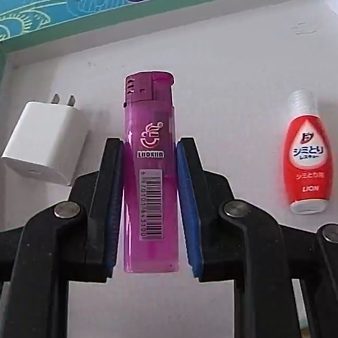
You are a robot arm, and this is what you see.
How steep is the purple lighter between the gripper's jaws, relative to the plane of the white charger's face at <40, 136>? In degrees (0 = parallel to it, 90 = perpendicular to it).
10°.
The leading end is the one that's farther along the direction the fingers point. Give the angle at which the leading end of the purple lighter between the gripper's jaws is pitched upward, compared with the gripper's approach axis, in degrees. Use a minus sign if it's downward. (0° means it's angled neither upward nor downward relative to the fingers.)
43
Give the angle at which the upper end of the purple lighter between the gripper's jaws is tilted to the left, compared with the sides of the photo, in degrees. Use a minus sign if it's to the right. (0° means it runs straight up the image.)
0
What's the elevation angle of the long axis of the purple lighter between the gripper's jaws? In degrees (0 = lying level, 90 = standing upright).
9°.
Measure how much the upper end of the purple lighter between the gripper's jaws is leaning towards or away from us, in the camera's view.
Away by 15°.
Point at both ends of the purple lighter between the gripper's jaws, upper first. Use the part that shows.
<151, 70> and <151, 273>
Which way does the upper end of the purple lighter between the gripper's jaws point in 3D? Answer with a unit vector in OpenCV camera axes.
[-0.02, -0.97, 0.24]
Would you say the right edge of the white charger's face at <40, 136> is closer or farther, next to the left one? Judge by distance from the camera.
Closer.
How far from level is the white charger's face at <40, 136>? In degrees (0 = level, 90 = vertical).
1°.
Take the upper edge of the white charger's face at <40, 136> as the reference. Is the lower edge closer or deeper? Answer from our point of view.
Closer.
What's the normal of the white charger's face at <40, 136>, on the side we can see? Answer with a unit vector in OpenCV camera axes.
[-0.10, -0.41, -0.91]
